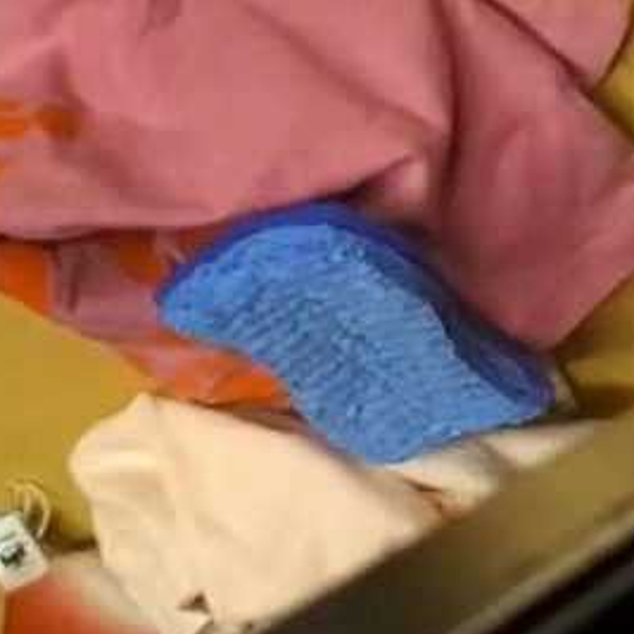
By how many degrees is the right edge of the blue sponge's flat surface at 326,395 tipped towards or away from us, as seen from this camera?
Towards us by 7°

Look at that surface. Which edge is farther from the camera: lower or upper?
The lower edge

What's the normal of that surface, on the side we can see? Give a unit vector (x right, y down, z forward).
x=-0.08, y=0.83, z=-0.56

